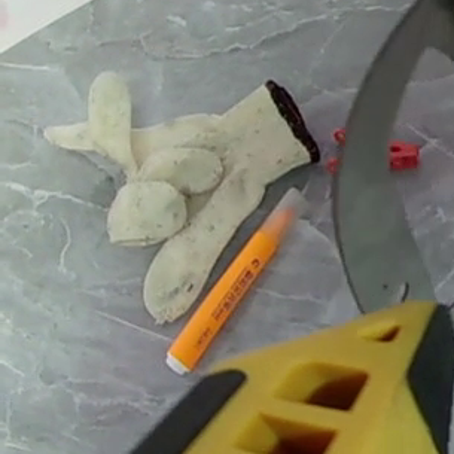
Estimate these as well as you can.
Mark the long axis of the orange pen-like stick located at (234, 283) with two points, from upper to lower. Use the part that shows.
(302, 194) and (172, 370)
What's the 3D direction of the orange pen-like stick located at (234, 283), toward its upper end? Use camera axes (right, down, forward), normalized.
x=0.63, y=-0.73, z=0.25
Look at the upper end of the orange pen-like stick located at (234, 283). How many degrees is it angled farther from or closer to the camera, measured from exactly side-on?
11 deg farther.
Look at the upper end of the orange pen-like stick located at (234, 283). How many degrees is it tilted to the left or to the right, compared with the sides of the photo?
36 deg right.
